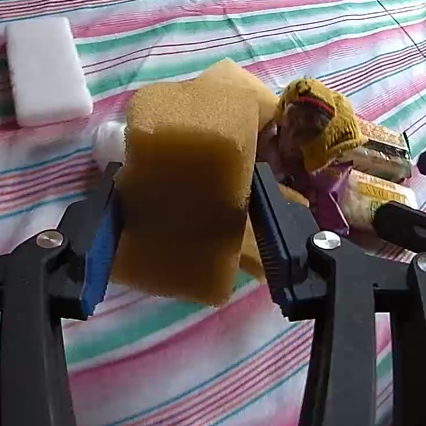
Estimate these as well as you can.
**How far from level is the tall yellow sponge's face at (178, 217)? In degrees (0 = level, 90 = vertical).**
62°

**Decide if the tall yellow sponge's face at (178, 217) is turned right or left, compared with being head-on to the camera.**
Left

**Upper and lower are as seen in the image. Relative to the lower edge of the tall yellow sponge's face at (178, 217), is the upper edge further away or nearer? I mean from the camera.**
Nearer

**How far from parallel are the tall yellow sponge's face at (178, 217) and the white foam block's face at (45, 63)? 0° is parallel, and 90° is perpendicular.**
61°

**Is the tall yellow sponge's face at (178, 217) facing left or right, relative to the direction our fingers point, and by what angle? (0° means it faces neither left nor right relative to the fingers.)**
Left by 13°

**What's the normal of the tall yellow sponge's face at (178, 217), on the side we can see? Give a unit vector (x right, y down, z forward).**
x=-0.14, y=0.59, z=-0.79

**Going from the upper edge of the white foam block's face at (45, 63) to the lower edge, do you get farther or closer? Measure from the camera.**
Closer

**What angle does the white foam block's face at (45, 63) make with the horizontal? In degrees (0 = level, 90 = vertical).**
1°

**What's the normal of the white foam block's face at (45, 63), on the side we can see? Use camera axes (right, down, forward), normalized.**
x=0.34, y=-0.31, z=-0.89

